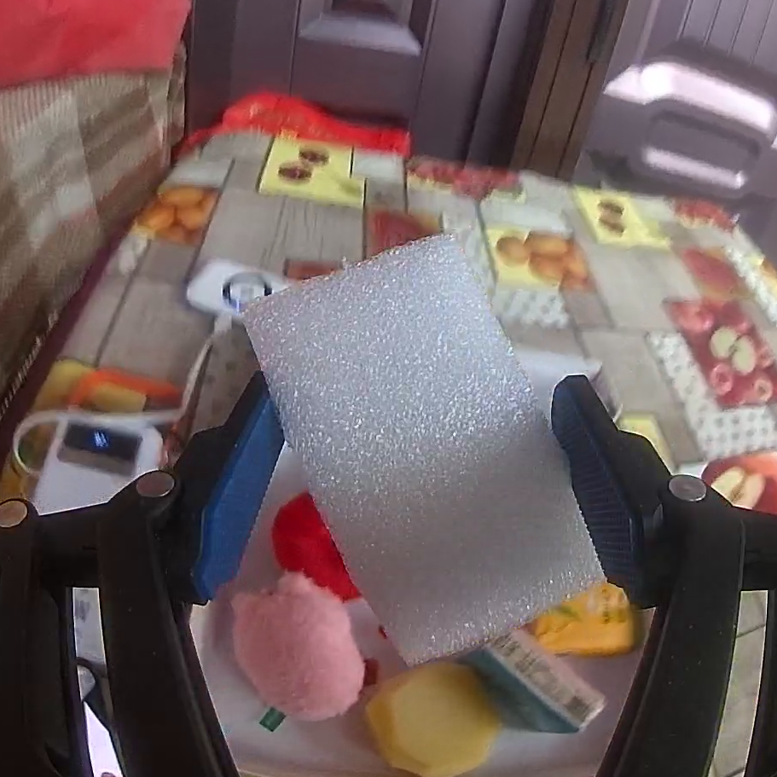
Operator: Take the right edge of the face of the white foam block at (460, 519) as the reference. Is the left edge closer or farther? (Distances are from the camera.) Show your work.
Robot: Normal (right, down, forward): [0.07, -0.02, -1.00]
Result: Closer
